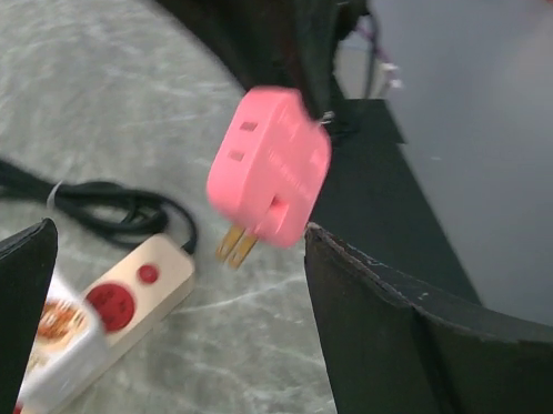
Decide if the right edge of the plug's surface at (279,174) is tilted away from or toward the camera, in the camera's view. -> away from the camera
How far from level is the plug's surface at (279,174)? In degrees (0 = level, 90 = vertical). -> 65 deg
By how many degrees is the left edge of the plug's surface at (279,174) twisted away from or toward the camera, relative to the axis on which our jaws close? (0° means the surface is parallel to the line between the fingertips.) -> 46 deg toward the camera
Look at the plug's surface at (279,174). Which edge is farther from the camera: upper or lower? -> the lower edge
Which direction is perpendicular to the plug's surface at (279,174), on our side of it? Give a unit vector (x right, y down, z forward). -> [0.83, 0.22, -0.52]
